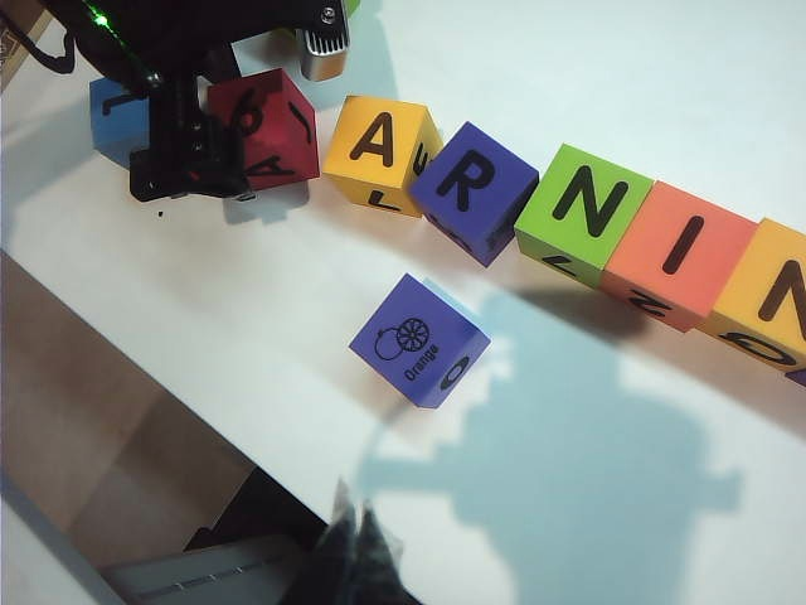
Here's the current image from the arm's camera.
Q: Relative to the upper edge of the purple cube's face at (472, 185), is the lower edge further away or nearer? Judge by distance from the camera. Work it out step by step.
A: Normal (right, down, forward): (-0.27, -0.15, -0.95)
Result: Nearer.
